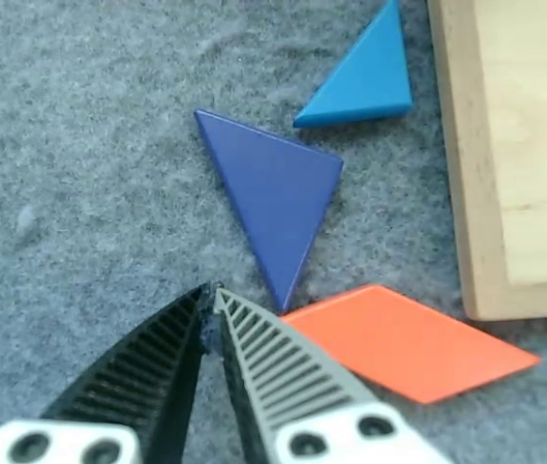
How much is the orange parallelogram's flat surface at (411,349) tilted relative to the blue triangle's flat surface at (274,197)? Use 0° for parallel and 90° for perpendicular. 2 deg
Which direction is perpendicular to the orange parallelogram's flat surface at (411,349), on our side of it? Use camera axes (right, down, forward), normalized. x=-0.02, y=-0.10, z=-1.00
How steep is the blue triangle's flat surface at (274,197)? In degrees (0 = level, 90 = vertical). 1 deg
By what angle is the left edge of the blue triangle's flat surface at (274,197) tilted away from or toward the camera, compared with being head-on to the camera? Away from the camera by 1 deg
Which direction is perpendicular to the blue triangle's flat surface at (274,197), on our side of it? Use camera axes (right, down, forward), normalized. x=-0.02, y=-0.06, z=-1.00
